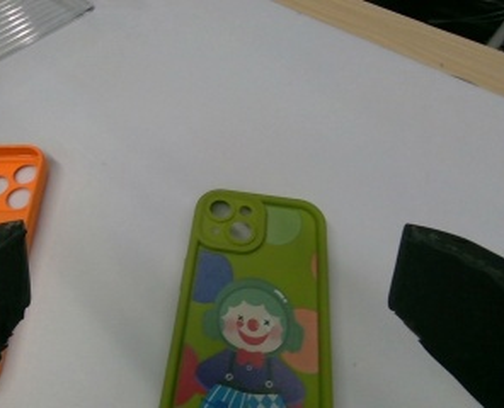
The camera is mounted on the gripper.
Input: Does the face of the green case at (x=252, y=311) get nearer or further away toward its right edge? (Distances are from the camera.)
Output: Further away.
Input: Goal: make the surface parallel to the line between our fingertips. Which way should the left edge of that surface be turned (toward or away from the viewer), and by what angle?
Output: Turn it toward the viewer by 3 degrees.
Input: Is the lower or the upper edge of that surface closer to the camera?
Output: The lower edge.
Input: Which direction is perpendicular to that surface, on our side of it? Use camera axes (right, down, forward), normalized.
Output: [0.13, -0.54, -0.83]
